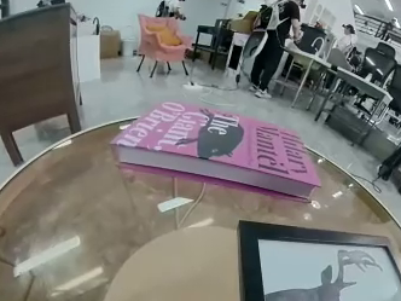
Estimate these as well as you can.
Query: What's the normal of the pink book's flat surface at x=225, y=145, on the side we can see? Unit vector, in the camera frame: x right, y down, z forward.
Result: [0.10, -0.84, -0.53]
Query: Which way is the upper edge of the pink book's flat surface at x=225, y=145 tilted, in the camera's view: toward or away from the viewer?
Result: away
